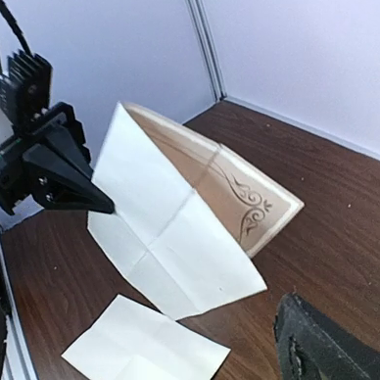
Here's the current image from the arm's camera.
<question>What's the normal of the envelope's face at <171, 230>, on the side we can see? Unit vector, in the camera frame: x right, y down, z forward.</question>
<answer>(-0.63, 0.48, -0.60)</answer>
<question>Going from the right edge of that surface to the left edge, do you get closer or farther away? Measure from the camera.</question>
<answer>Farther away.</answer>
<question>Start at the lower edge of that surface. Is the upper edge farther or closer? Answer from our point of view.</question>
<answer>Closer.</answer>
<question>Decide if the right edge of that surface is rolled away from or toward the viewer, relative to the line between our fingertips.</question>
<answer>Toward the viewer.</answer>
